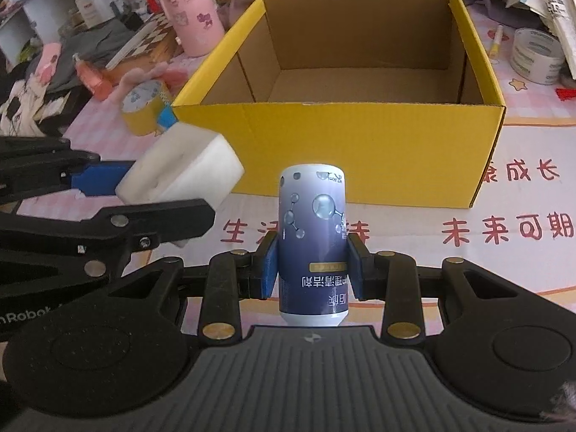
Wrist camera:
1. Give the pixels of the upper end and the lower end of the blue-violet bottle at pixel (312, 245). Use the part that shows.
(307, 163) and (316, 327)
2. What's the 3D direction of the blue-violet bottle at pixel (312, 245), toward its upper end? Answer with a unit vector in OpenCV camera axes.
[-0.04, -0.99, 0.14]
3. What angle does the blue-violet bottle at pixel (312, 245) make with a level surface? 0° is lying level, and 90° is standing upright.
22 degrees
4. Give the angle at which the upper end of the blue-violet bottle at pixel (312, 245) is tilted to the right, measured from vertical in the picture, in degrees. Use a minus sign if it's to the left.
-3
